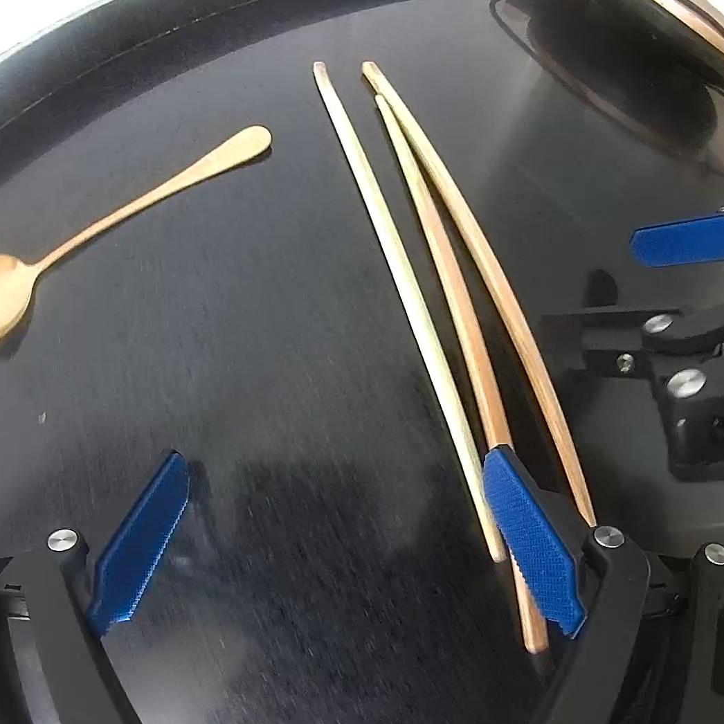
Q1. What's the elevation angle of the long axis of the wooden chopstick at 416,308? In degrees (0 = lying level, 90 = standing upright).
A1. 0°.

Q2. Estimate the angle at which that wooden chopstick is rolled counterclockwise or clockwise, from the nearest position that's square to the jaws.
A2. CCW by 18°.

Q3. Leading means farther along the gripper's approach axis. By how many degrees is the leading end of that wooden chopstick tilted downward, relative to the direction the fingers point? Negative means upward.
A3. -55

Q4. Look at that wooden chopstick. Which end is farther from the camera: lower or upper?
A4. Upper.

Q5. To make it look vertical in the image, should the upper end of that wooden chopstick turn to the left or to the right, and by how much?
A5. Turn it right by 20°.

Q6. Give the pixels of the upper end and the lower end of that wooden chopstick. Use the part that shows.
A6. 312,63 and 497,562

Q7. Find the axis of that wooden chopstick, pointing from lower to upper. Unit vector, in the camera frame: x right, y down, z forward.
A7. (-0.28, -0.92, 0.28)

